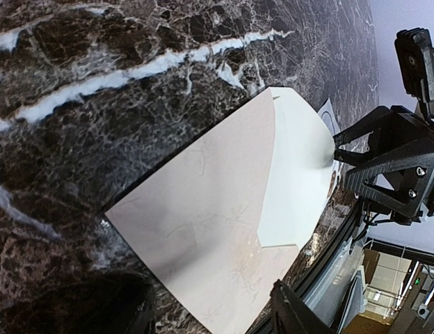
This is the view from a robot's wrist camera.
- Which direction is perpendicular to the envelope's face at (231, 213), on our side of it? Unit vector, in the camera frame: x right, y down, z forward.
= [0.70, 0.15, -0.70]
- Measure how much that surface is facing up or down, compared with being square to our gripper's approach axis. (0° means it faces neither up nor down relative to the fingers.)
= up by 11°
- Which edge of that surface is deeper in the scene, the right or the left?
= the right edge
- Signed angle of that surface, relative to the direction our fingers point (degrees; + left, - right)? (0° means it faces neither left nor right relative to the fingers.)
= -43
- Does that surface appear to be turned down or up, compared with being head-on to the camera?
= down
